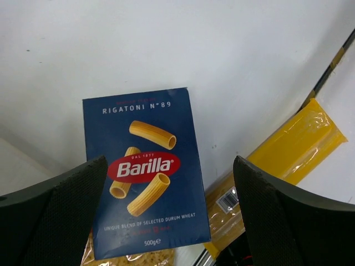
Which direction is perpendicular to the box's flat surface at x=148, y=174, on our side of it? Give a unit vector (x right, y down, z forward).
[0.07, -0.20, -0.98]
